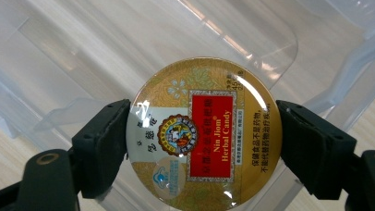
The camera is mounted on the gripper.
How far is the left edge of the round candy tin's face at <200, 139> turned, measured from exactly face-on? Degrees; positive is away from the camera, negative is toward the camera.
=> -5
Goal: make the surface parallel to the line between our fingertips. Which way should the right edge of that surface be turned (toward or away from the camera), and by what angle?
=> 0 degrees
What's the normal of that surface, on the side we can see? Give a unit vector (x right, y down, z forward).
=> [0.03, -0.02, -1.00]
